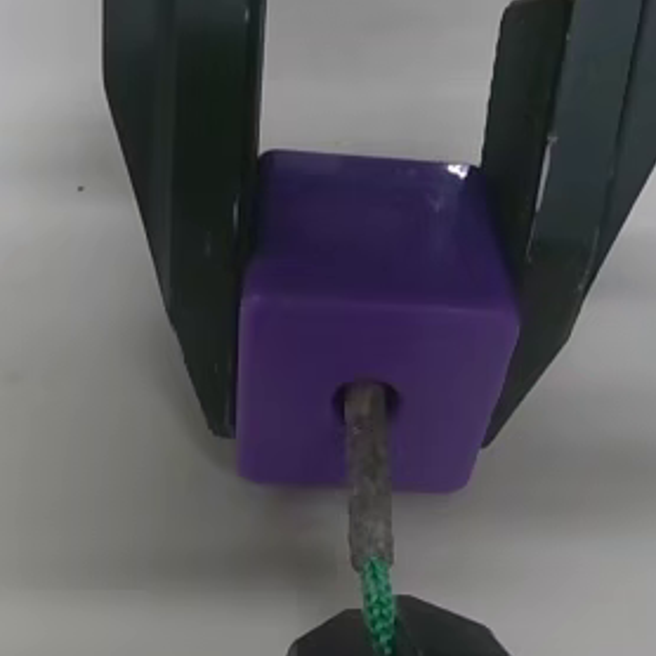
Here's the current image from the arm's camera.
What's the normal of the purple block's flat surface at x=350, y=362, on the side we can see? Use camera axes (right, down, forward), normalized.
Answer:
(-0.01, 0.59, -0.81)
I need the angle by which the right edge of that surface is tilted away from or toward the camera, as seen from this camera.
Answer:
Away by 1°
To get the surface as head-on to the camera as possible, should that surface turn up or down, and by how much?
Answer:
Turn it up by 38°
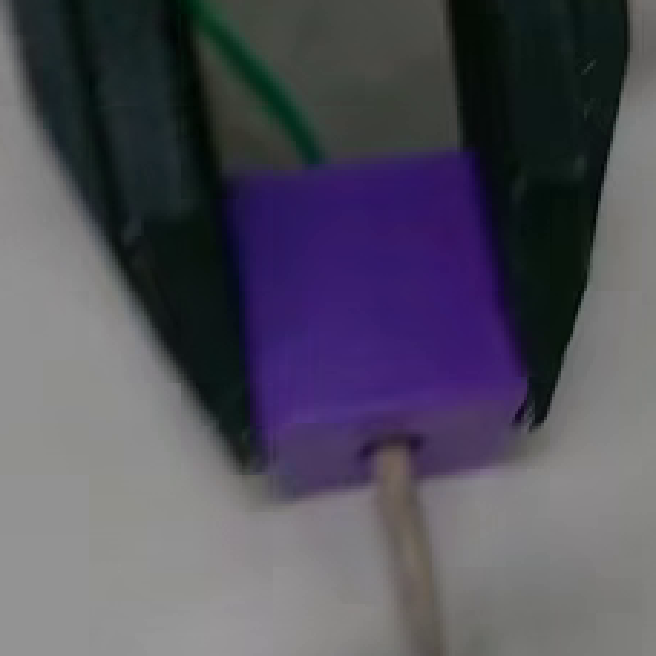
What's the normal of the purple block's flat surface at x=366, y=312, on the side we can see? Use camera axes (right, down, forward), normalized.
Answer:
(-0.03, -0.30, -0.95)
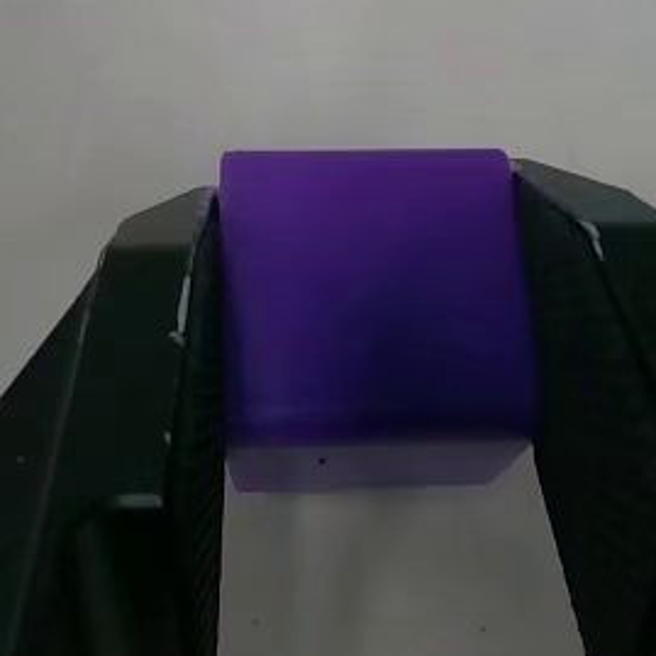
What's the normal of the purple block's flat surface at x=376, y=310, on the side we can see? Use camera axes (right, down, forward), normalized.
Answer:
(0.04, -0.27, -0.96)
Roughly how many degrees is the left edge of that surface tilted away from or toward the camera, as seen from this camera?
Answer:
Toward by 5°
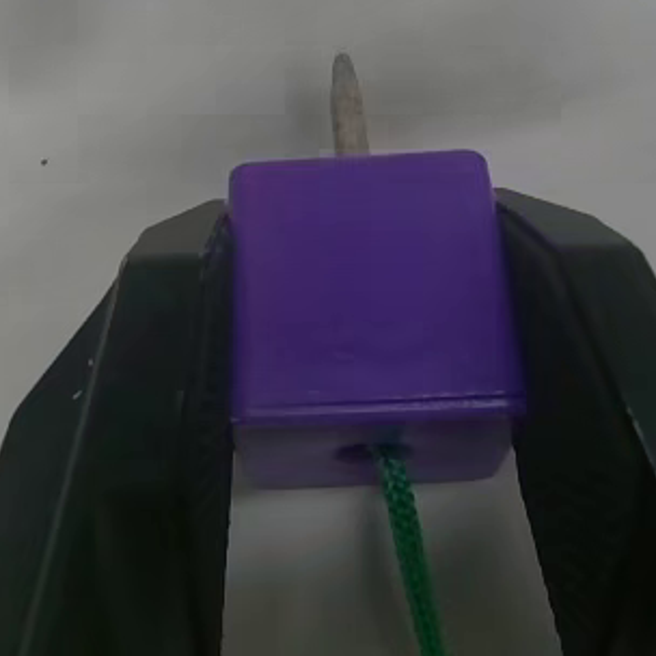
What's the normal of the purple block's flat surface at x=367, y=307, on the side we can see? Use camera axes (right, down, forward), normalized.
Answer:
(-0.02, -0.36, -0.93)
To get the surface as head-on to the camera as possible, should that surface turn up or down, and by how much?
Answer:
Turn it down by 22°
